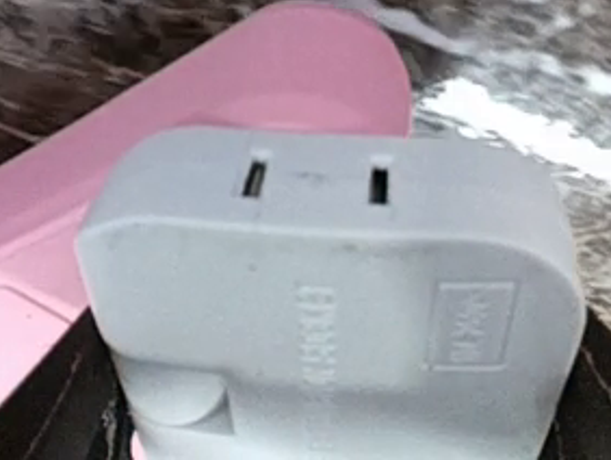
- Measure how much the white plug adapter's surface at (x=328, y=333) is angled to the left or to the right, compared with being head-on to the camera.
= 9 deg to the left
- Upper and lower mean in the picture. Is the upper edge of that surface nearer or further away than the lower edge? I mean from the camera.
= nearer
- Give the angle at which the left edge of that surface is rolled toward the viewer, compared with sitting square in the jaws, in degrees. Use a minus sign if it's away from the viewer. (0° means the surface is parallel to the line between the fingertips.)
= -7
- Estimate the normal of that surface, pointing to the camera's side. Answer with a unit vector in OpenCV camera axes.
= [-0.13, 0.65, -0.74]
